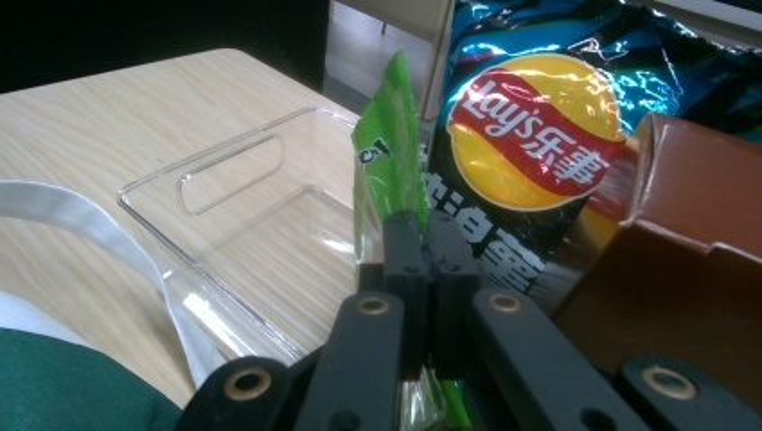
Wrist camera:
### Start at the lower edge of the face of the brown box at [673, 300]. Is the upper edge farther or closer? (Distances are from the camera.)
Closer.

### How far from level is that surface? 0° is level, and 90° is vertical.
86 degrees.

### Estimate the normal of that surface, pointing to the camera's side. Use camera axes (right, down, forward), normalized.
x=-0.49, y=0.61, z=-0.63

